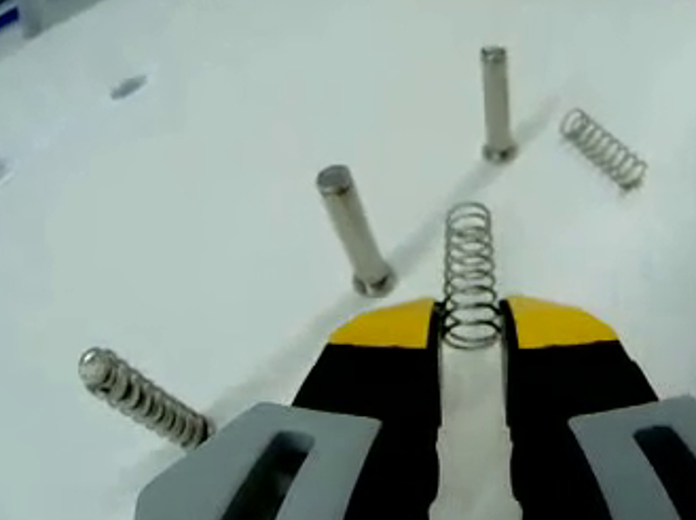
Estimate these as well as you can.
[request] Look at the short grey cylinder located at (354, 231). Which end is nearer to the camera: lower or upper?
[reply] the upper end
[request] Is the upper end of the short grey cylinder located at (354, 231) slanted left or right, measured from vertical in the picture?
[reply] left
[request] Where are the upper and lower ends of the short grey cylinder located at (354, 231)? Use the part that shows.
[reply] (329, 166) and (381, 295)
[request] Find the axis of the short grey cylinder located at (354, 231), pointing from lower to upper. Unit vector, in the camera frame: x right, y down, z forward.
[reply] (-0.26, -0.59, -0.76)
